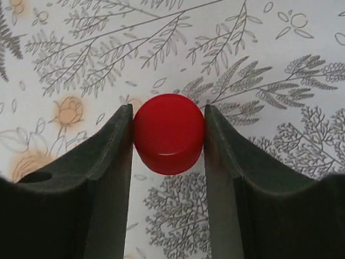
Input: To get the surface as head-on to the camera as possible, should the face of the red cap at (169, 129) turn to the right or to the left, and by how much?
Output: turn it 2° to the right
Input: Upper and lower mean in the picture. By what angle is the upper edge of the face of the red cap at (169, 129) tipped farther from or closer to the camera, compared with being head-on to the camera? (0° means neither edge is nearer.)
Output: 15° farther from the camera
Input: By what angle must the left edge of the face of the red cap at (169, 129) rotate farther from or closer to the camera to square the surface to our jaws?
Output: turn it 1° closer to the camera
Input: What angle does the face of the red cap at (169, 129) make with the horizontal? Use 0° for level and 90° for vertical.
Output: 29°
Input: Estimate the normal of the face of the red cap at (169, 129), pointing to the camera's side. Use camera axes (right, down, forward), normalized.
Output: (-0.03, -0.26, -0.97)
